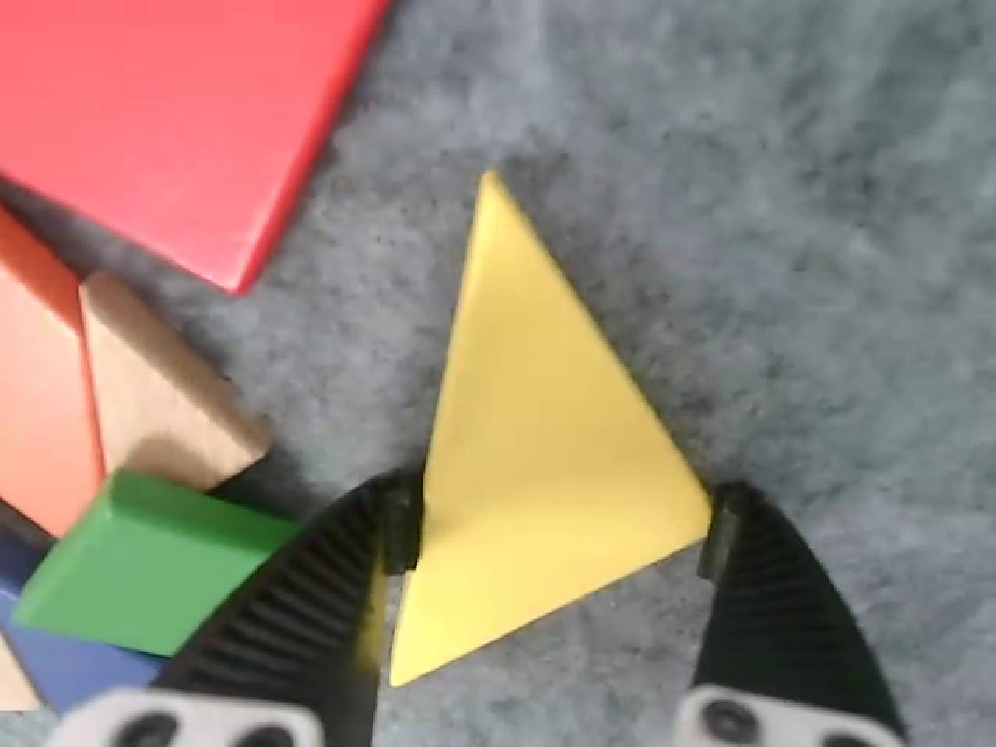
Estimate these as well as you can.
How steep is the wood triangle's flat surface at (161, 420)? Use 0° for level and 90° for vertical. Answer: 2 deg.
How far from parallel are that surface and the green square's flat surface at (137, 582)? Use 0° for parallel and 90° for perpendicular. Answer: 12 deg.
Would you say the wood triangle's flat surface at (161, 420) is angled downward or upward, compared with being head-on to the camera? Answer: Downward.
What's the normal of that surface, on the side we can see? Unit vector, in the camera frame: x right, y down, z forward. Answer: x=-0.06, y=0.54, z=-0.84
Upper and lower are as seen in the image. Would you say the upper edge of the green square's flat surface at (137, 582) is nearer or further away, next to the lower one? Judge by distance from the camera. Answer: Nearer.
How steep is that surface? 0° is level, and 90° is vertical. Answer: 12 deg.
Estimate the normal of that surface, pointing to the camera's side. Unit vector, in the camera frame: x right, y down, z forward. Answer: x=0.13, y=0.61, z=-0.78
